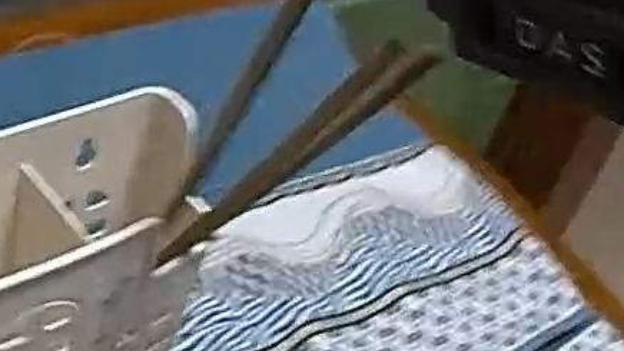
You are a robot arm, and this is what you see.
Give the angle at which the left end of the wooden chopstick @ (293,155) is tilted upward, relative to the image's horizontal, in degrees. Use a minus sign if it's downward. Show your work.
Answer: Ends: left (153,264); right (430,44)
Result: -38
